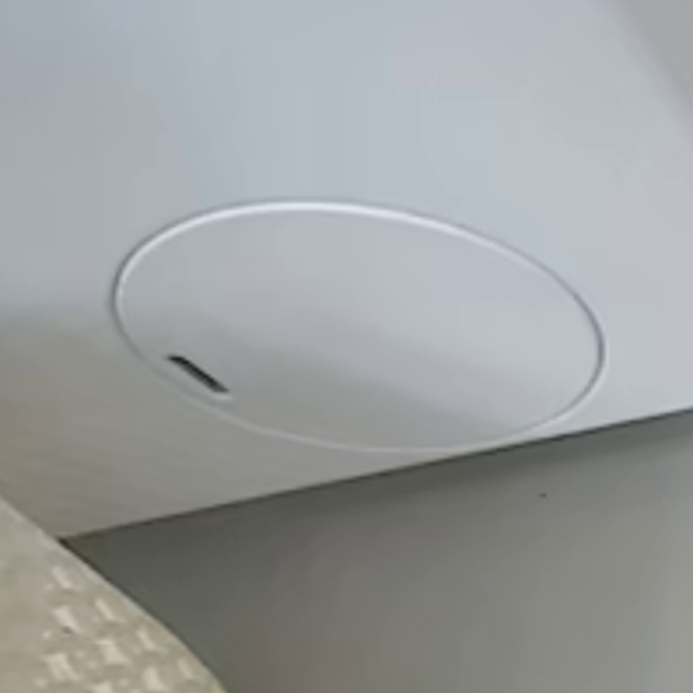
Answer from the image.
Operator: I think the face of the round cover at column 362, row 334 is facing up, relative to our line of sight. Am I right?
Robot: no
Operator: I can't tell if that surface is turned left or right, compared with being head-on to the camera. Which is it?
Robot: left
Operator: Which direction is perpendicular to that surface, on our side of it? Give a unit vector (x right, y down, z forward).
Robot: x=-0.14, y=0.82, z=-0.56
